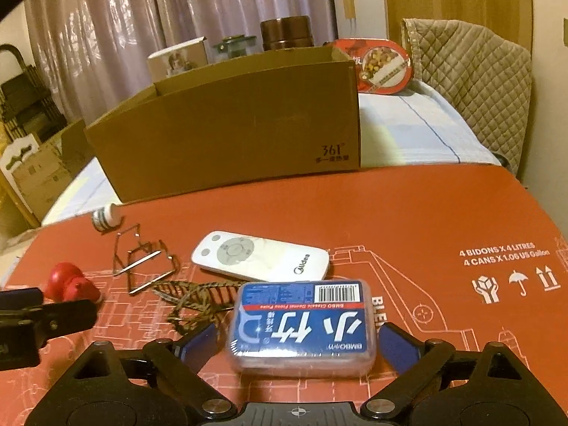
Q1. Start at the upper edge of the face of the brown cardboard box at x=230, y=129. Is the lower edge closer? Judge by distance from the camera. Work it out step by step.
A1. Normal (right, down, forward): [-0.06, 0.66, -0.75]
Result: No

